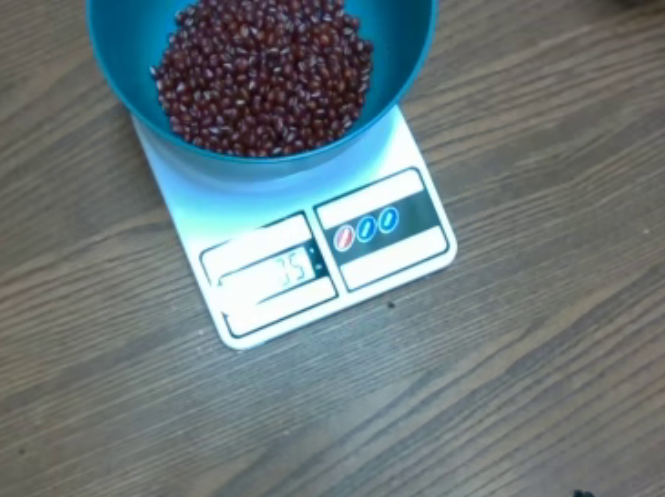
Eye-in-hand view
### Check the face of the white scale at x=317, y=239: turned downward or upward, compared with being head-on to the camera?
upward

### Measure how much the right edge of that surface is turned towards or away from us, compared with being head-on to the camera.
away from us by 6°

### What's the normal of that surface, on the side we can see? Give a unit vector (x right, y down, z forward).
(0.12, -0.15, -0.98)

